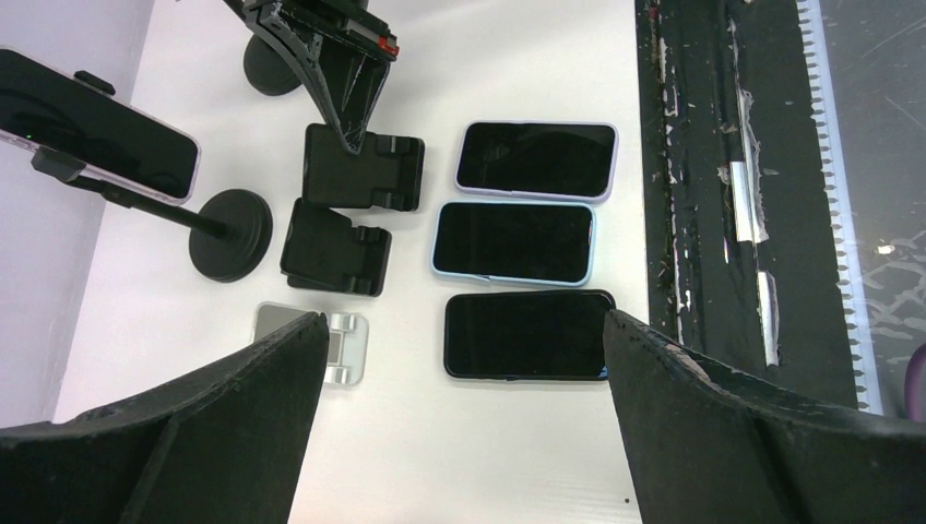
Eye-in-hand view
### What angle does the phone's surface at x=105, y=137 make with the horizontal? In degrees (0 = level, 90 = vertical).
74 deg.

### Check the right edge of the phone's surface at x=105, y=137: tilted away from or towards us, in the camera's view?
Away.

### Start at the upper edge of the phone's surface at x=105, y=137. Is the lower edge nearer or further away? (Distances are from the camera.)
Nearer.

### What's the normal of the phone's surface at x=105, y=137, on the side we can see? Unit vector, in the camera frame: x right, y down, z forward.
[0.80, -0.29, -0.53]

